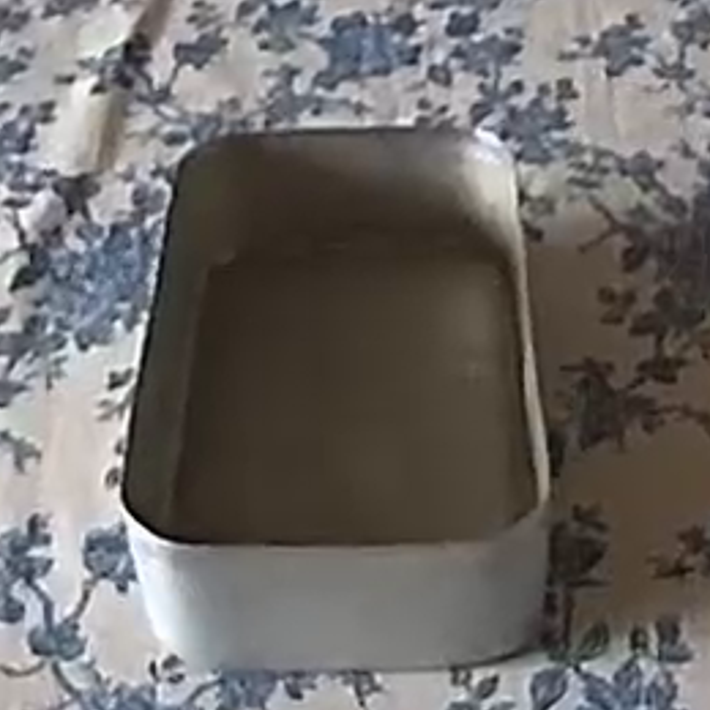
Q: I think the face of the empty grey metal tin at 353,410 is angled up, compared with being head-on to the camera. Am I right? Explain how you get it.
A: Normal (right, down, forward): x=-0.06, y=-0.75, z=-0.66
Result: Yes
